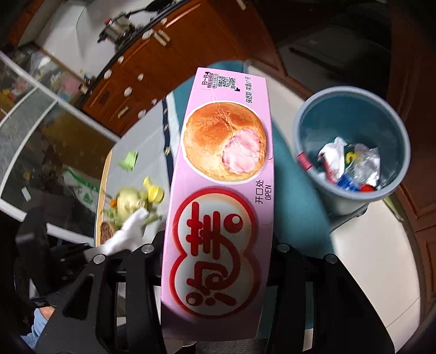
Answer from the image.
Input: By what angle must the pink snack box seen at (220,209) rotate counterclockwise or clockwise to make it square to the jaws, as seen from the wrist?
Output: Turn it CCW by 8°
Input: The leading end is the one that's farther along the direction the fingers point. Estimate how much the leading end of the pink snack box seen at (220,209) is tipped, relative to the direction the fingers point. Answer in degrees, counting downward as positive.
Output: -59
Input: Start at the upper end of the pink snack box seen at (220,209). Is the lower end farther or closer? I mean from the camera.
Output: Closer
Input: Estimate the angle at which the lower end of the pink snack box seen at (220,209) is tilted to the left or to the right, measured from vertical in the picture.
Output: Left by 6°
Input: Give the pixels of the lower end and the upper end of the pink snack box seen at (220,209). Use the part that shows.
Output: (203,344) and (234,69)
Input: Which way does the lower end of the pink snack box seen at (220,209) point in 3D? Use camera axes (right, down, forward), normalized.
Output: x=-0.11, y=0.96, z=-0.27
